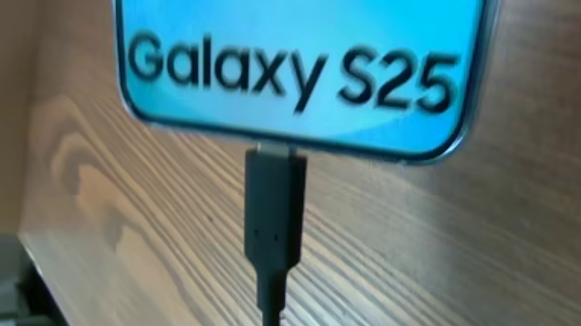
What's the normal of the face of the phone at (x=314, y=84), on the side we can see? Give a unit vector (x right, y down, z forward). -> (-0.43, 0.12, -0.89)
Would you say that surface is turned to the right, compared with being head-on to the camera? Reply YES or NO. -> NO
